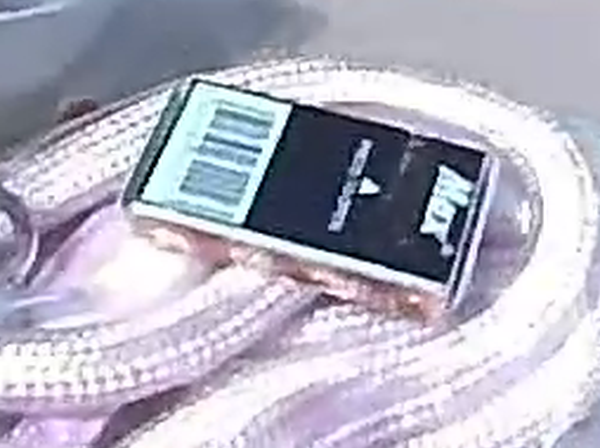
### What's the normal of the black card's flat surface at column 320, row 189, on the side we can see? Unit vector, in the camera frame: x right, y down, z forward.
[0.05, -0.61, -0.79]

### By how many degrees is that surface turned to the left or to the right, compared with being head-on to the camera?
Right by 5 degrees.

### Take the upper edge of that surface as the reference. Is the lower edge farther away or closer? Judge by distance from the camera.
Closer.

